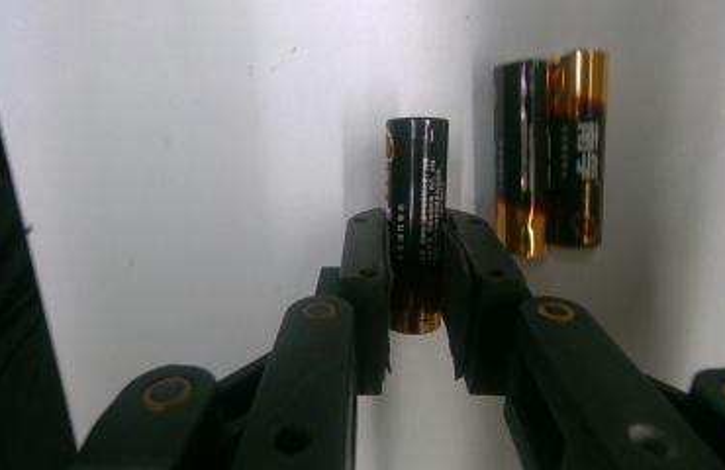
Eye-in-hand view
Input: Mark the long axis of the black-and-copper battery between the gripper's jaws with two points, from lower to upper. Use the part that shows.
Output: column 416, row 332 and column 415, row 118
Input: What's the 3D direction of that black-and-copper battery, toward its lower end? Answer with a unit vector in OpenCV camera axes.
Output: (0.04, 0.96, 0.28)
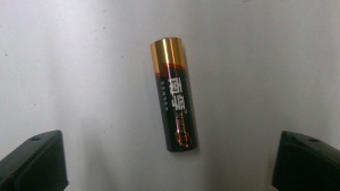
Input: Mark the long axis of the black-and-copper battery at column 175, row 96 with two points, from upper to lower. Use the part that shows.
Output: column 166, row 38 and column 183, row 150
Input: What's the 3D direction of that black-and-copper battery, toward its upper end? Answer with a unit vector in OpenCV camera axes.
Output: (-0.16, -0.99, 0.06)
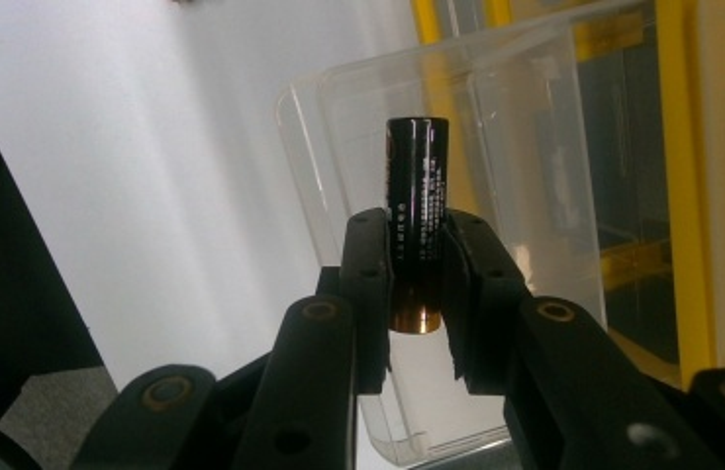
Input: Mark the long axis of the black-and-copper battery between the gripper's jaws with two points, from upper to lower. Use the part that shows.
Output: column 417, row 118 and column 416, row 332
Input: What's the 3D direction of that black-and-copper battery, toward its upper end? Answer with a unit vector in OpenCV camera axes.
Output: (-0.01, -0.99, -0.12)
